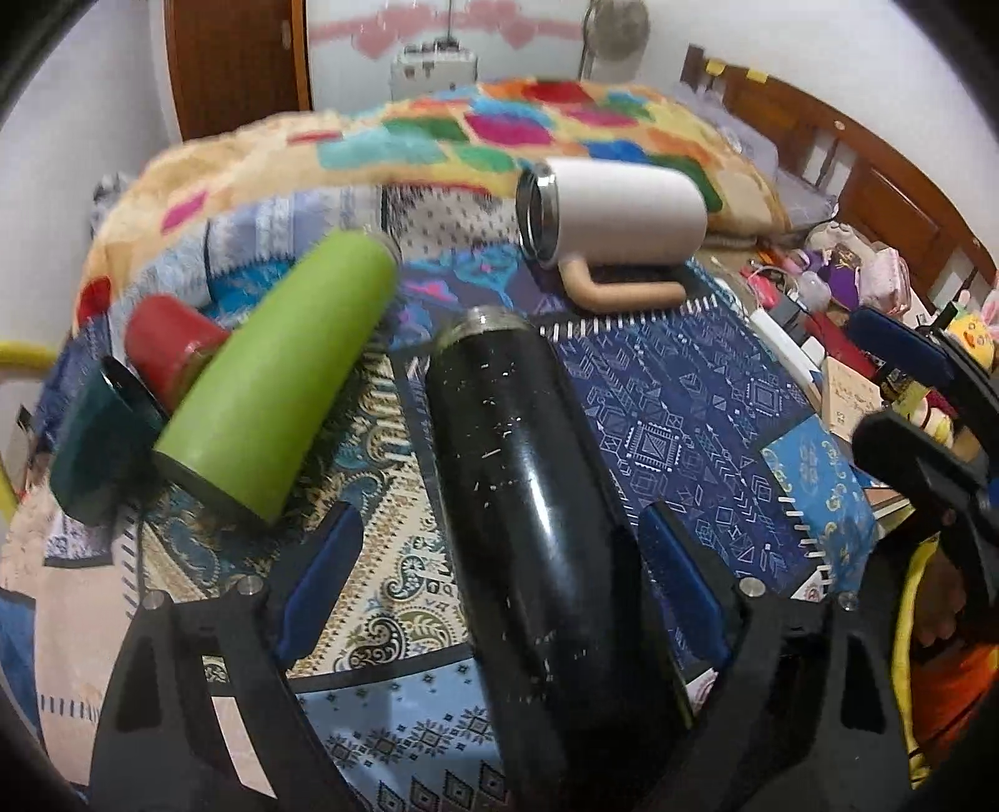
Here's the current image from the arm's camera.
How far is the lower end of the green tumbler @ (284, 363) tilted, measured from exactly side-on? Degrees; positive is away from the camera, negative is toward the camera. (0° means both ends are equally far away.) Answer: -34
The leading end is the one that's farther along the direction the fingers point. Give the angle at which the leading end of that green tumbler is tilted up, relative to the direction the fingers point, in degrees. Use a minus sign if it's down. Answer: 37
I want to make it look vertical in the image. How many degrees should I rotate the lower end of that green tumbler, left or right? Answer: Turn it 34° right.
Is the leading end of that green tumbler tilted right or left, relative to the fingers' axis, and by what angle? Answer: 14° right.
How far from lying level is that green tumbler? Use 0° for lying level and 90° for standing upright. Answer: 1°.
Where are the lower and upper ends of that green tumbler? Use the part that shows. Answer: (204, 506) and (385, 233)
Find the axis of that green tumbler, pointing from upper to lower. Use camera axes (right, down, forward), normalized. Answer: [-0.19, 0.78, -0.60]
